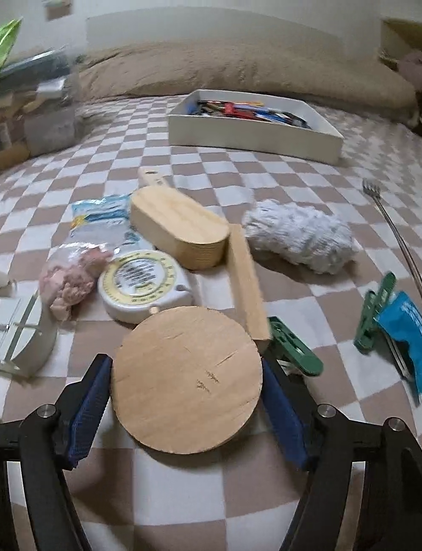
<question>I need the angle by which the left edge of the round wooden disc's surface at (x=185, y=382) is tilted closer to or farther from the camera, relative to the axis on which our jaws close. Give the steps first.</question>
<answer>Normal (right, down, forward): x=-0.09, y=-0.58, z=-0.81
Line between the fingertips: x=1.00, y=0.01, z=0.10
Result: 10° farther</answer>
